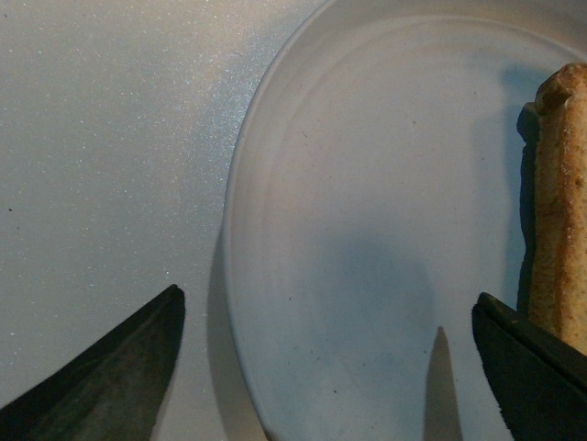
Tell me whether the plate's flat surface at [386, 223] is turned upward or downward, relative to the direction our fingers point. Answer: up
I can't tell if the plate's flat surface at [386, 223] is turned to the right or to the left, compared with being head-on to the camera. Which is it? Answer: right
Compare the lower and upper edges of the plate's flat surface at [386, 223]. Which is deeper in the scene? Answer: upper
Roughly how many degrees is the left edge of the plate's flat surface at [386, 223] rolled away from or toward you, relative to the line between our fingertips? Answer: 11 deg toward
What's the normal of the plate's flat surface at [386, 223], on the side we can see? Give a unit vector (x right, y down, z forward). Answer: x=0.22, y=-0.19, z=-0.96
